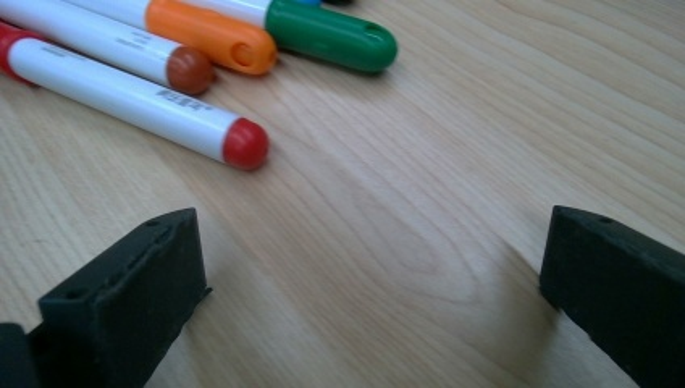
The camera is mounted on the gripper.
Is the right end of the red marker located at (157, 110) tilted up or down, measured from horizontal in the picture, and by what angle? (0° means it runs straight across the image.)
23 deg down

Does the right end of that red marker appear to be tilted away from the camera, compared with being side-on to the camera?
no

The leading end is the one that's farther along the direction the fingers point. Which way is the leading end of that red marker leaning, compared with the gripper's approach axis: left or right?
left

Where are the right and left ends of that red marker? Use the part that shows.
(266, 156) and (1, 45)

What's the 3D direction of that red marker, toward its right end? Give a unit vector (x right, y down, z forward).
[0.91, 0.38, -0.17]

